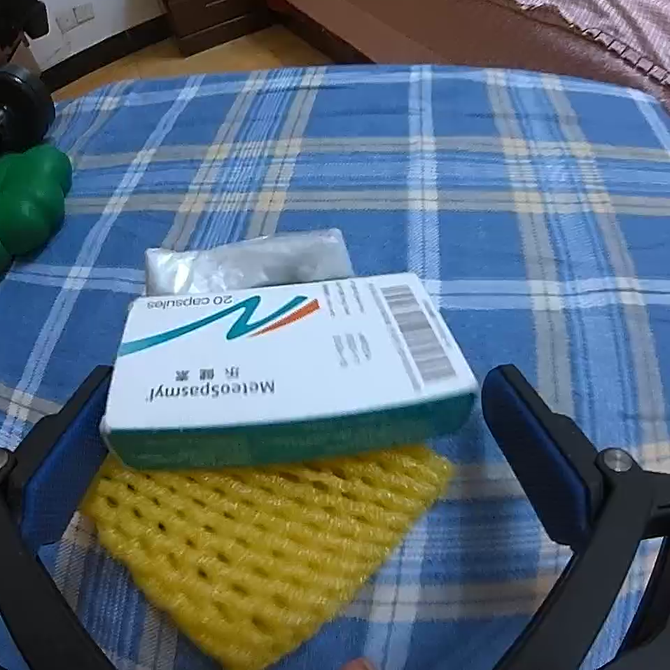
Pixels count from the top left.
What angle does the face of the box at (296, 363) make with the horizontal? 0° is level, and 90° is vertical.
17 deg.
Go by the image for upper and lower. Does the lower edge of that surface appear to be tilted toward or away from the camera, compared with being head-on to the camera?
Toward.
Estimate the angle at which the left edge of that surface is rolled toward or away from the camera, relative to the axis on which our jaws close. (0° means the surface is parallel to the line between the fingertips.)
2 deg away.
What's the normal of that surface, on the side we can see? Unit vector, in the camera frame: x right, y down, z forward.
(0.02, -0.67, -0.74)
